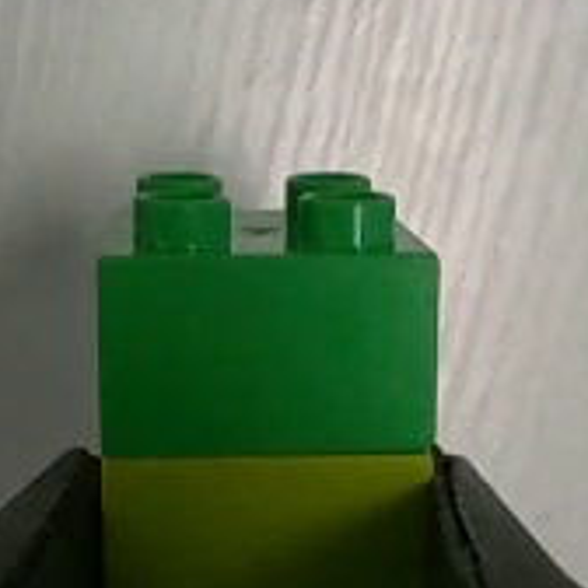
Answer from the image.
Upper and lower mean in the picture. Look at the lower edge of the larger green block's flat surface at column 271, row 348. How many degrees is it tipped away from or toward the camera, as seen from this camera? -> 12° away
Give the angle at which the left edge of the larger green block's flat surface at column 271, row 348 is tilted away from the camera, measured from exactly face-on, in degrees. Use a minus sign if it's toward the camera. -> -4
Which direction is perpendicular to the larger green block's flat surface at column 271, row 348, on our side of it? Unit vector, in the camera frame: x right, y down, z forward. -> (0.08, 0.17, -0.98)
